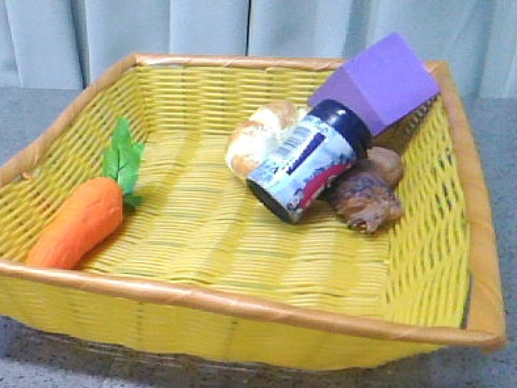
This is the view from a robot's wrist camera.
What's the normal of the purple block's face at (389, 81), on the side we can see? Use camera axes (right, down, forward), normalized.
x=0.29, y=-0.32, z=-0.90

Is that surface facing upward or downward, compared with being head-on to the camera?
Up.

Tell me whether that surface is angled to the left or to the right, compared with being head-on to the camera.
Right.

